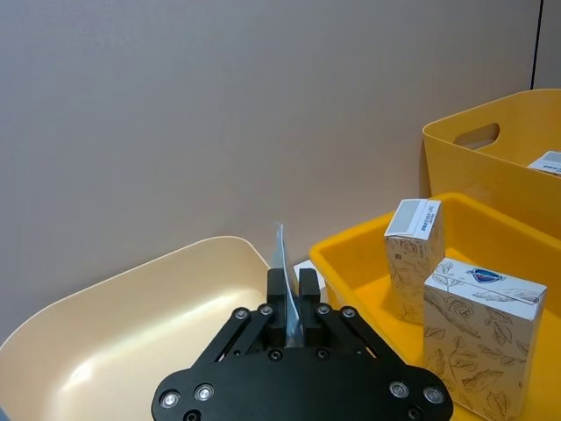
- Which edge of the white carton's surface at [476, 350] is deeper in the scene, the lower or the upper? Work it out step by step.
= Normal (right, down, forward): x=-0.70, y=0.41, z=-0.59
Result: The lower edge.
